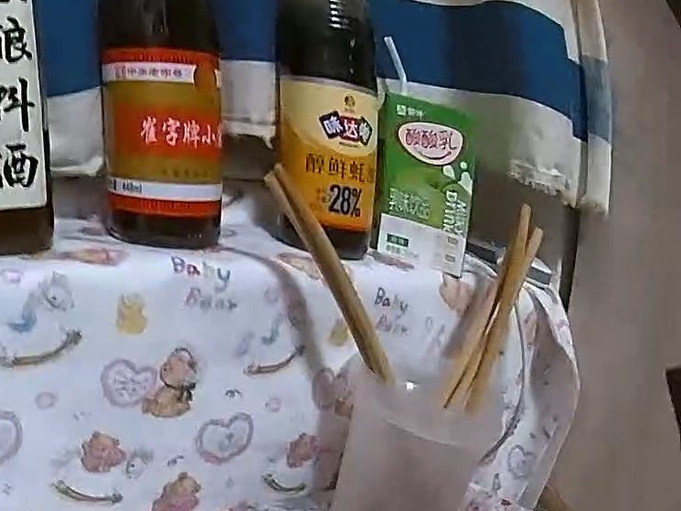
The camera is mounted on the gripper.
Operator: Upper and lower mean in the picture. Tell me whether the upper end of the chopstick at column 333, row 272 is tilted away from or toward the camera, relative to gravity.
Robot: Toward the camera
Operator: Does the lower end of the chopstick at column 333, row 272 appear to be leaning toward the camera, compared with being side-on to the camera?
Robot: No
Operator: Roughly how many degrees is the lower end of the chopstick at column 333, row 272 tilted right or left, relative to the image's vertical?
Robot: 29 deg right
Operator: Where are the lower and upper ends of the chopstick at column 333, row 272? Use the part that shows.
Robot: column 386, row 383 and column 268, row 168
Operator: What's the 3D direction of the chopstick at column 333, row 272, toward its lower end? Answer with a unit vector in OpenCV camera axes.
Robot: x=0.45, y=0.80, z=0.39
